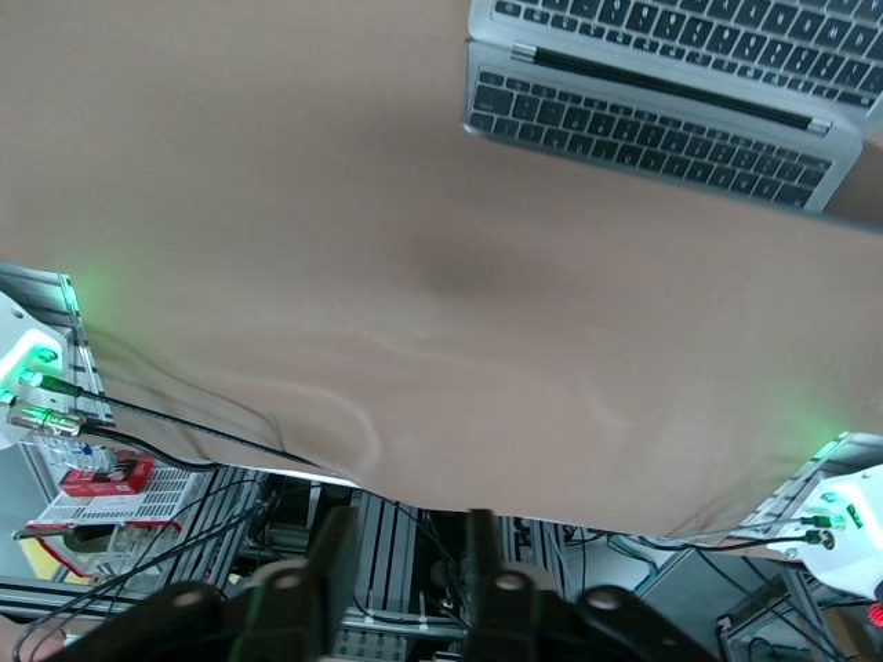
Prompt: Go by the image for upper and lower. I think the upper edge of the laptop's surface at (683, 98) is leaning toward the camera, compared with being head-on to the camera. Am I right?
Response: yes

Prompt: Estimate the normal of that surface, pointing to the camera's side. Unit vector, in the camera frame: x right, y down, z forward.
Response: [-0.04, 0.65, -0.76]

